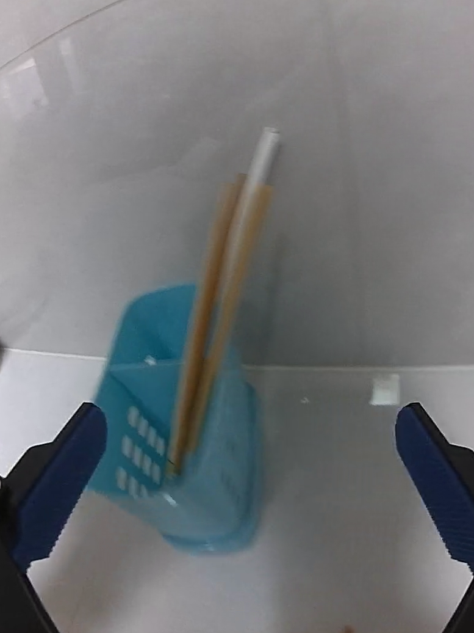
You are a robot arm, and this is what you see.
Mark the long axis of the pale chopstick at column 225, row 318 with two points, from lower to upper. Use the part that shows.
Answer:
column 187, row 453 and column 265, row 184
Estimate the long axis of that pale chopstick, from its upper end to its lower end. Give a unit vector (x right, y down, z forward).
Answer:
x=-0.28, y=0.94, z=0.20
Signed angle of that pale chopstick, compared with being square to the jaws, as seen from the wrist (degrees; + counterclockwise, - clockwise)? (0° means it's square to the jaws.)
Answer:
-17
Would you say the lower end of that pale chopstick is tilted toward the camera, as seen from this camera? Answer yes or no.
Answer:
No.
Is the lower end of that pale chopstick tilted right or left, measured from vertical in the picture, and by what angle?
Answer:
16 degrees left.
